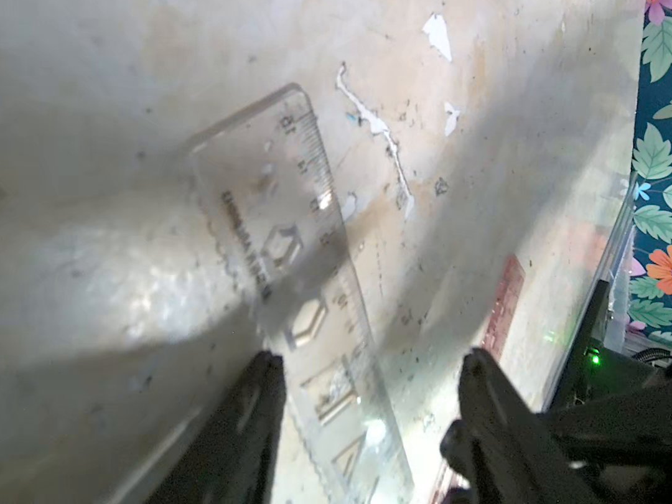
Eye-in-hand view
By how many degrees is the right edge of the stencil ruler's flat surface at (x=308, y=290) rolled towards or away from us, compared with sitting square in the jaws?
51 deg away
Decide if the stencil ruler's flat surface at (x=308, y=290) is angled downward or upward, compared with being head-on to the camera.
down
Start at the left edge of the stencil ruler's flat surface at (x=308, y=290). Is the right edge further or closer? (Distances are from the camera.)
further
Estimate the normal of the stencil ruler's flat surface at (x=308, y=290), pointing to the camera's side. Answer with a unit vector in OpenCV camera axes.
x=0.71, y=0.28, z=-0.64
